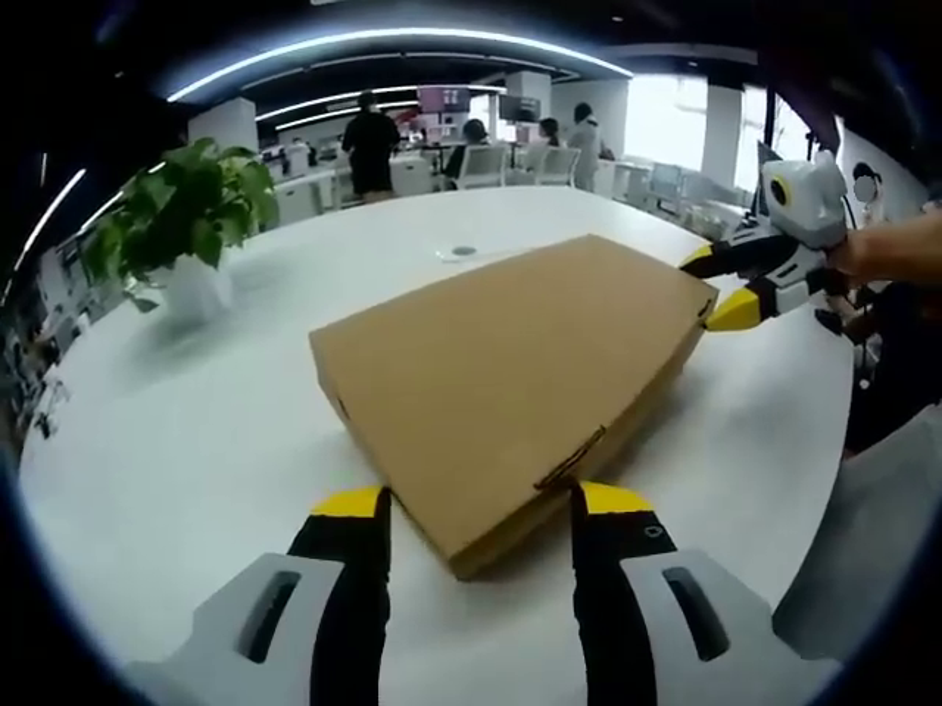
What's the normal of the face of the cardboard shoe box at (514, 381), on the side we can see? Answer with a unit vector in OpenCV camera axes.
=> [-0.03, -0.75, -0.66]
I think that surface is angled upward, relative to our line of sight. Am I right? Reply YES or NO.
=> YES
